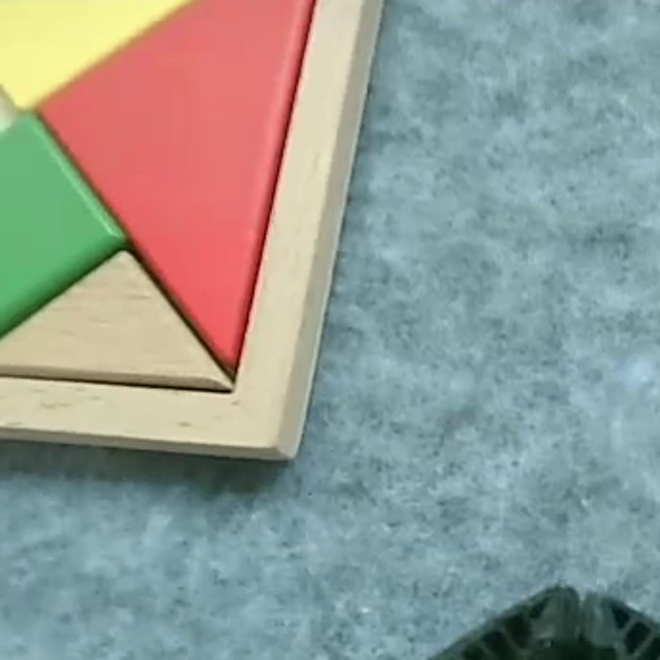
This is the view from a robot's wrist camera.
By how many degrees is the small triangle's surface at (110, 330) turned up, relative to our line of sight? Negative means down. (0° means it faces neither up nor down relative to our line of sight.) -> 25
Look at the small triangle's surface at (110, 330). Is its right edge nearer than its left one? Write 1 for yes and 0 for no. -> 1
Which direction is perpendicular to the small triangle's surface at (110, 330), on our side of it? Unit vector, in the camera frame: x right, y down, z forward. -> [-0.32, -0.38, -0.87]
